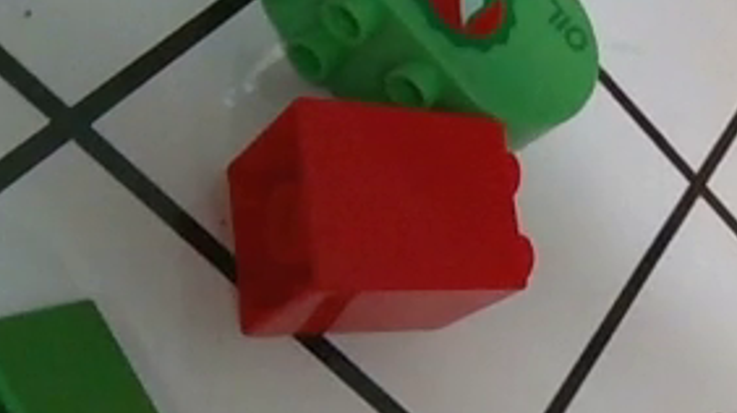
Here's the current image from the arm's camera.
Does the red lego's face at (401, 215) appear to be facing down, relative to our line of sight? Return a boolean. false
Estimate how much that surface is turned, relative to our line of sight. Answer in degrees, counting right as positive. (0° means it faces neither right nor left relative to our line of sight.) 29
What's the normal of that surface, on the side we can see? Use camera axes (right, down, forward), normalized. x=0.43, y=-0.31, z=-0.85
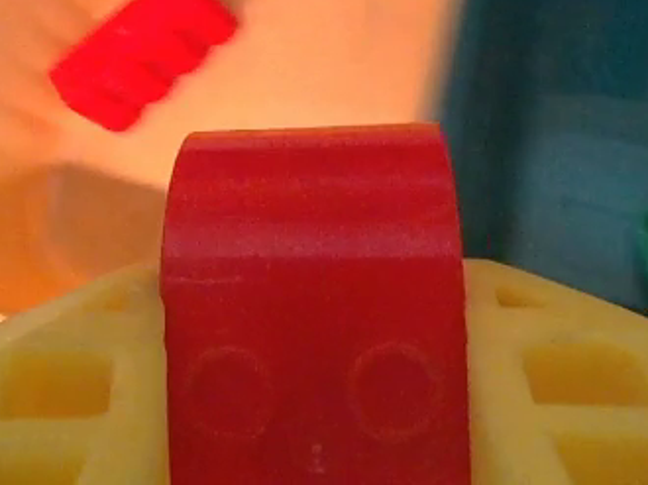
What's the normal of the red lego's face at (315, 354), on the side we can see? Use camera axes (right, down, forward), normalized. x=-0.09, y=0.22, z=-0.97
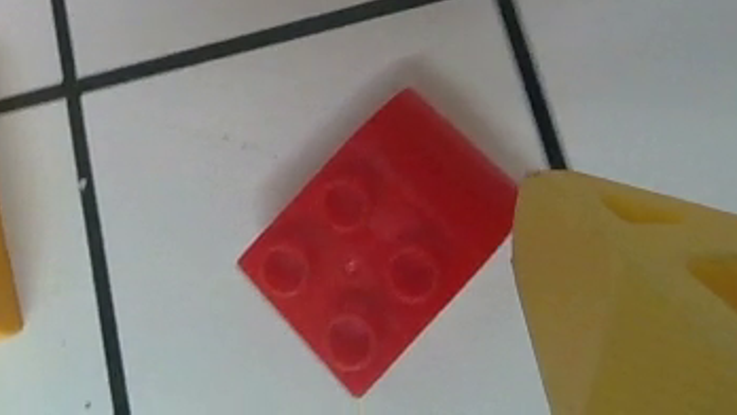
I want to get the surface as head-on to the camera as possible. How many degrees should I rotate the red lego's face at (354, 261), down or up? turn it 5° up
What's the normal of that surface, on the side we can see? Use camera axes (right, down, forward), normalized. x=-0.21, y=0.03, z=-0.98
